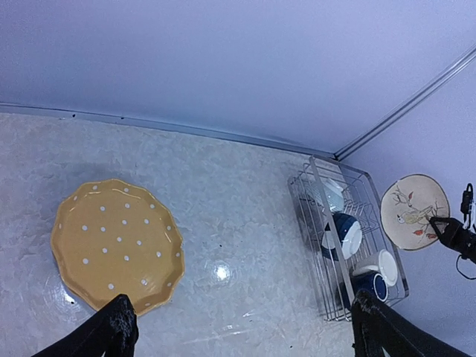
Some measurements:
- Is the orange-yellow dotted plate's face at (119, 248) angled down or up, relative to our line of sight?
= Up
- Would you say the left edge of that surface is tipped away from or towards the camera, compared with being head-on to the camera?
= Towards
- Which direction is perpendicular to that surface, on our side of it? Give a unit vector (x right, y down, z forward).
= x=0.66, y=-0.49, z=-0.58
